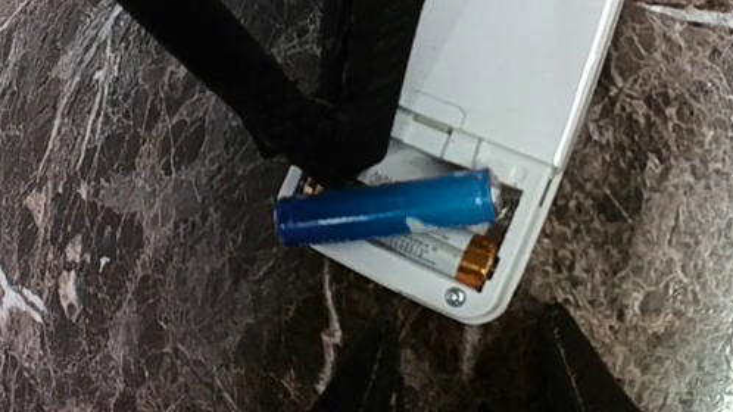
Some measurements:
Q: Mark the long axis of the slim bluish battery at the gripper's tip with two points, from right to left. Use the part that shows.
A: <498, 194> and <275, 223>
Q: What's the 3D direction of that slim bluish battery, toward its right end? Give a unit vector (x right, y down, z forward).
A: [0.92, -0.13, -0.38]
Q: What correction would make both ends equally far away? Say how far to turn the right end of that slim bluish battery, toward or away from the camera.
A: turn it 21 degrees away from the camera
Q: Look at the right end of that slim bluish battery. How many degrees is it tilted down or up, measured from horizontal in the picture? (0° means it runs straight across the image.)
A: 7 degrees up
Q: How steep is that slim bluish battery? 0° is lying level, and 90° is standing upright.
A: 3 degrees
